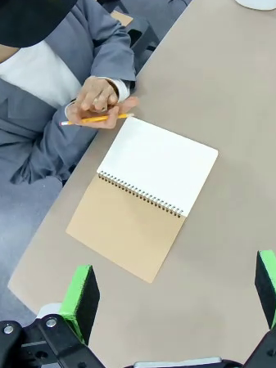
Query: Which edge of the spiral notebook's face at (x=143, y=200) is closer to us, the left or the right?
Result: Right.
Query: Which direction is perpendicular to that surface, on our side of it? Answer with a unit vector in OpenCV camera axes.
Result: (-0.27, -0.23, -0.93)
